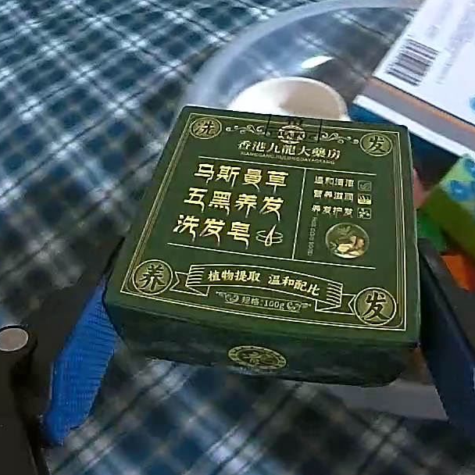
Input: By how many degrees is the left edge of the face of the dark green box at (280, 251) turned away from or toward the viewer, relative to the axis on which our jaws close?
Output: 1 degree away
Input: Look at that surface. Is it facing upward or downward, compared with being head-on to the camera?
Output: Up
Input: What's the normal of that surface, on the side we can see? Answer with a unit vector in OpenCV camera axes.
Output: [-0.05, -0.55, -0.84]
